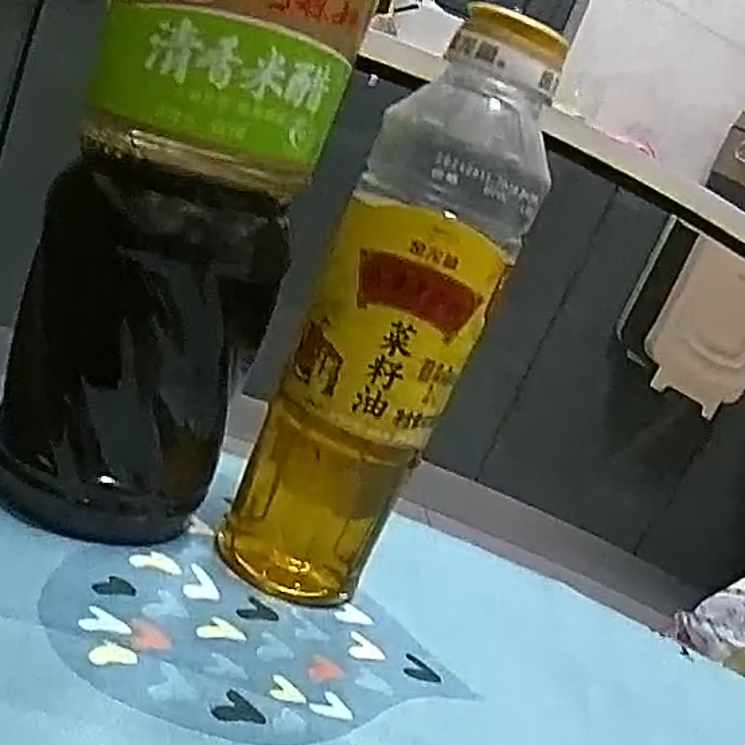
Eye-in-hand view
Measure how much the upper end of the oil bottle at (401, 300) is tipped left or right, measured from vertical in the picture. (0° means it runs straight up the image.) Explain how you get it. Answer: Ends: upper (521, 14); lower (275, 595)
Result: 23 degrees right.
